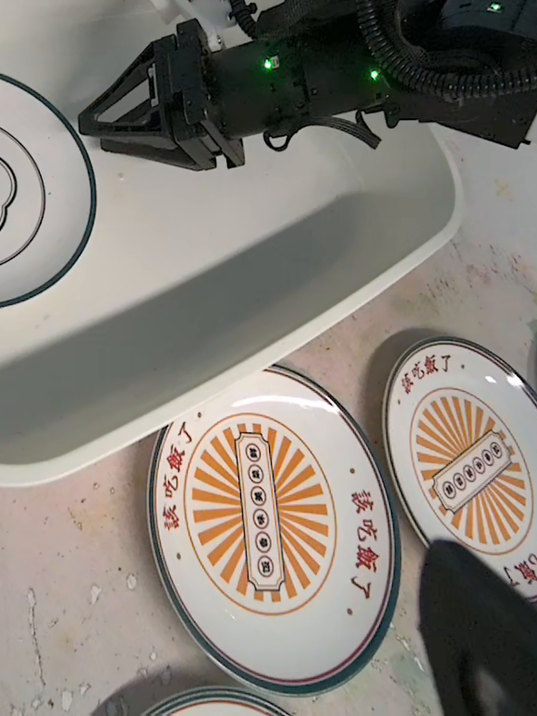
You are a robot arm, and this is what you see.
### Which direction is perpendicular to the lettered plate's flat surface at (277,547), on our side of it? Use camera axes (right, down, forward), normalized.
(0.53, -0.28, -0.80)

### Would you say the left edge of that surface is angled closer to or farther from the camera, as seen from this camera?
closer to the camera

